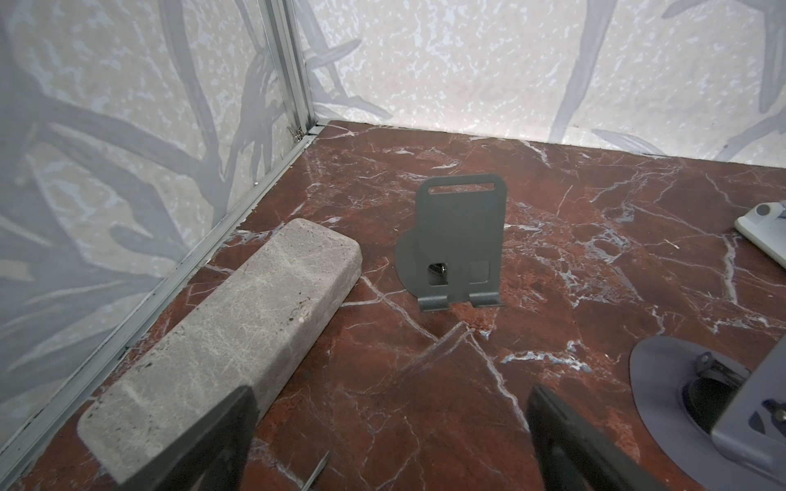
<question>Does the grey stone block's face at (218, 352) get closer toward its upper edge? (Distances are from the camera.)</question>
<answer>no</answer>
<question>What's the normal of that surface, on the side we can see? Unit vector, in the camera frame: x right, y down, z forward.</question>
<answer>x=0.01, y=-0.68, z=-0.74</answer>
